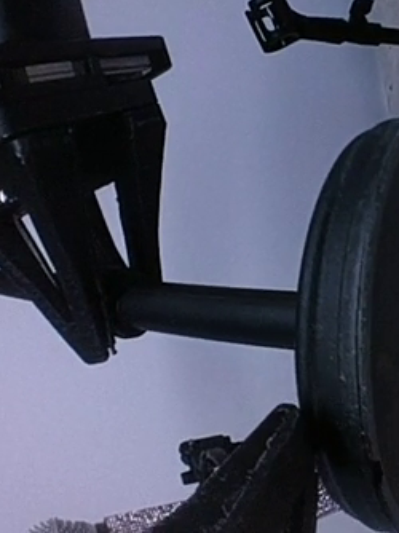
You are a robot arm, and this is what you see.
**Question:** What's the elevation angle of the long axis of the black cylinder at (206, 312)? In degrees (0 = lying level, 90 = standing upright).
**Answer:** 40 degrees.

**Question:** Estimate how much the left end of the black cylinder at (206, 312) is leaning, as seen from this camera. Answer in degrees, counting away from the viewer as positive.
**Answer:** 48

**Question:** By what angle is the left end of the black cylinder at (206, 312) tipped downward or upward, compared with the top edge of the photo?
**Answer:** Upward by 5 degrees.

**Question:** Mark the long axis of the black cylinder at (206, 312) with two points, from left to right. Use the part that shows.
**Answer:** (117, 304) and (296, 318)

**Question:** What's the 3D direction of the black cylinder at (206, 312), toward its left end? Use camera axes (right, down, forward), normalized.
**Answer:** (-0.68, 0.00, 0.74)

